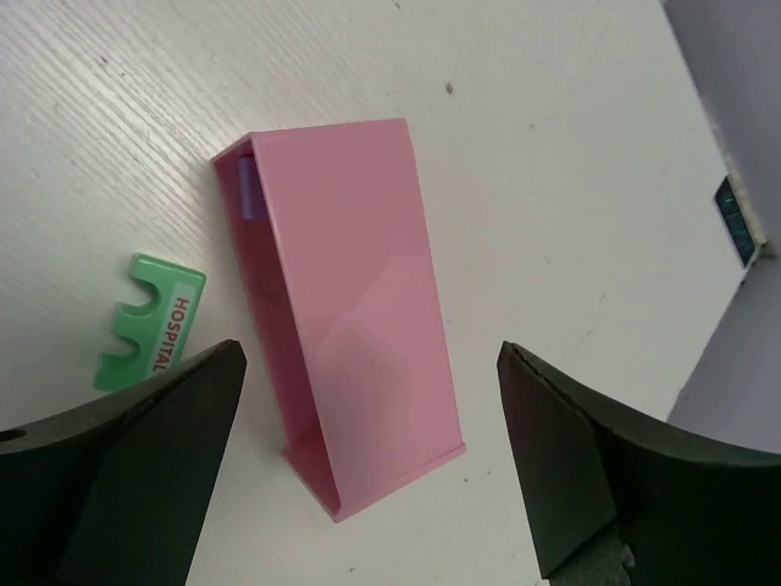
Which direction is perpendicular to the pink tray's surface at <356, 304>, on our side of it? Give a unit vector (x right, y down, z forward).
(0.52, 0.10, -0.85)
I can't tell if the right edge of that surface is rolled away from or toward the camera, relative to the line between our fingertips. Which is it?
Away from the camera.
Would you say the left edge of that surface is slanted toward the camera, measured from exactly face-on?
Yes.
